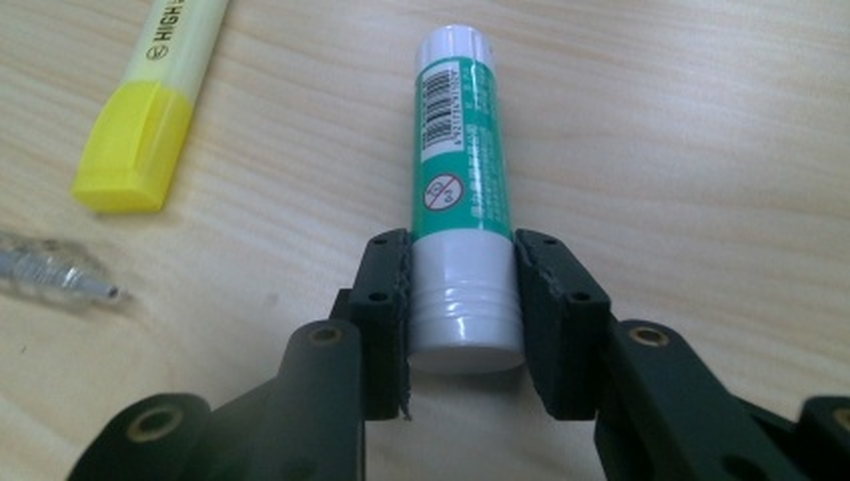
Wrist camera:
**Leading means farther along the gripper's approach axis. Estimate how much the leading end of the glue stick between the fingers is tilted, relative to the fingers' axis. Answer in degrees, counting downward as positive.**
-47

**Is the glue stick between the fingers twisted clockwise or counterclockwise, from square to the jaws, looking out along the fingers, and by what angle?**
0°

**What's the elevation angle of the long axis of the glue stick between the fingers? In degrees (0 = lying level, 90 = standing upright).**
3°

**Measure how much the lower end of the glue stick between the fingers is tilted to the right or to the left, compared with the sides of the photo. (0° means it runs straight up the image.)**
2° to the right

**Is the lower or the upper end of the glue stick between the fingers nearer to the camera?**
The lower end

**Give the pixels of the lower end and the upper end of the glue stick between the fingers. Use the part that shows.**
(468, 373) and (455, 26)

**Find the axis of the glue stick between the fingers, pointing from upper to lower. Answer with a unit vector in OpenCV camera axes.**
[0.00, 0.91, -0.42]

